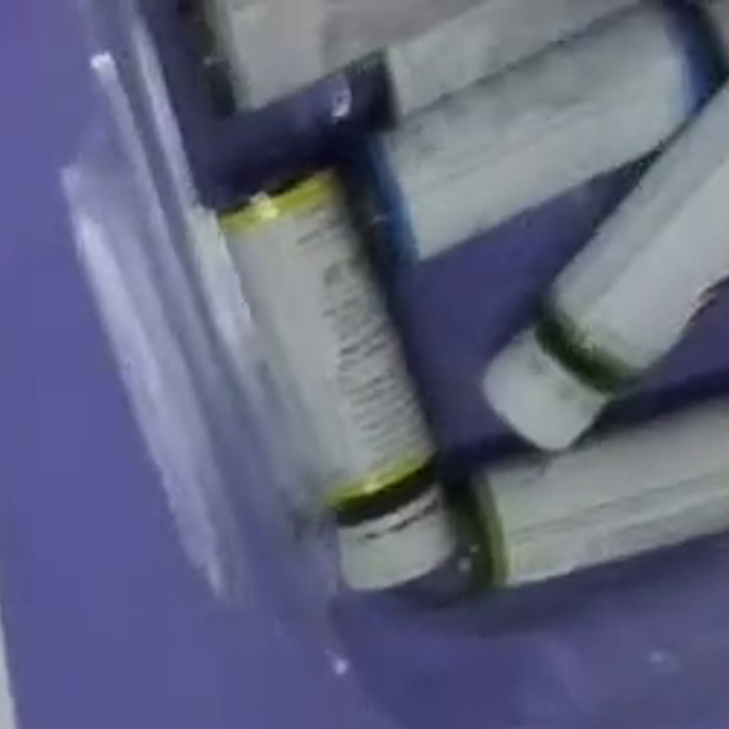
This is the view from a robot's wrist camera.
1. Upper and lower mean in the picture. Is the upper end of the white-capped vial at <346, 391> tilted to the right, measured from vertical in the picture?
No
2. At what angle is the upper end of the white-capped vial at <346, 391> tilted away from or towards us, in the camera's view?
19 deg towards us
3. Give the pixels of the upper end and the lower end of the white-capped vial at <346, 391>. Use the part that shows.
<271, 189> and <418, 585>
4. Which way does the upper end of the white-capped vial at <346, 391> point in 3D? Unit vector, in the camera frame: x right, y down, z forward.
[-0.36, -0.88, -0.31]
